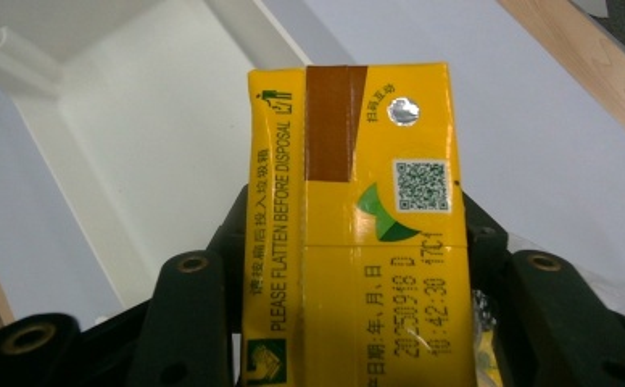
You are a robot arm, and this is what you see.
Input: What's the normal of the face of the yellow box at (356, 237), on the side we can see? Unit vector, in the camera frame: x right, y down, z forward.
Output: [-0.10, -0.19, -0.98]
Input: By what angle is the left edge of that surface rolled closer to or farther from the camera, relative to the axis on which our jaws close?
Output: 4 deg farther
